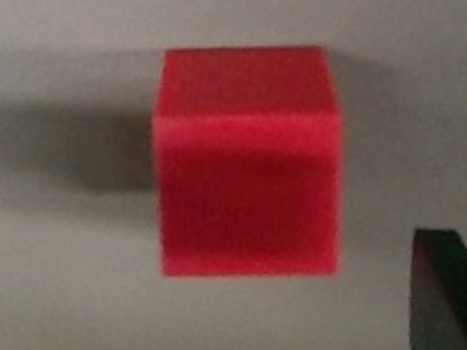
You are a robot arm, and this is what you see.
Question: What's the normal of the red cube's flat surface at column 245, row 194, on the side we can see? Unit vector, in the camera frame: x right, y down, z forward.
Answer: x=0.01, y=0.50, z=-0.87

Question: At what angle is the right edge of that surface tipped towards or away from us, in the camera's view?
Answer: away by 2°

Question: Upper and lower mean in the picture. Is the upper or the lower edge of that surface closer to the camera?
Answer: upper

